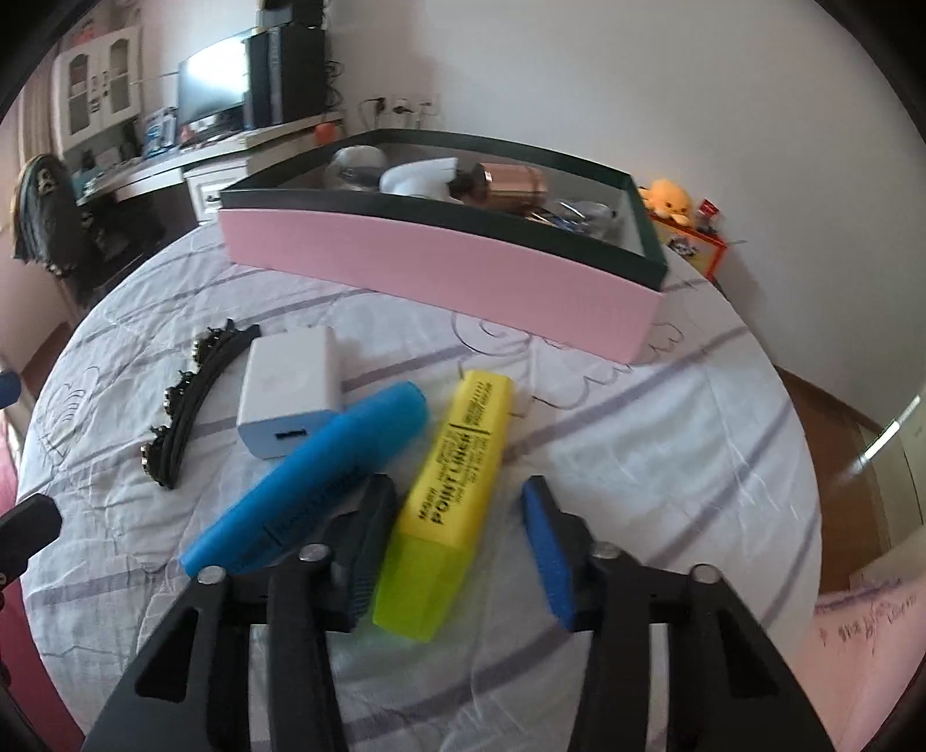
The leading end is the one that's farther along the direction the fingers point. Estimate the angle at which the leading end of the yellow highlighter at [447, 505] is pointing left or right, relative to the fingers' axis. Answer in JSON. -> {"direction": "right", "degrees": 19}
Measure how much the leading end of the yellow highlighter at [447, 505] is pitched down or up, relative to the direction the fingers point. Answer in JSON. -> {"direction": "up", "degrees": 33}
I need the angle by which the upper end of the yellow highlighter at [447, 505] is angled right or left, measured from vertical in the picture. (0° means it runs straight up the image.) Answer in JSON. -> {"direction": "right", "degrees": 18}
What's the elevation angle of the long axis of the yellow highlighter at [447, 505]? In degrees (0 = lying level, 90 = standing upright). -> 1°.
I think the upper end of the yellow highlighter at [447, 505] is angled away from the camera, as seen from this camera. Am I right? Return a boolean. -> True
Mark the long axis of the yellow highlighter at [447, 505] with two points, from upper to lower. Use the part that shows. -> [491, 371] and [402, 637]
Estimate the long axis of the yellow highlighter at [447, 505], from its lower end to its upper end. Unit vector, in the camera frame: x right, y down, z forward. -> [0.26, -0.68, 0.69]
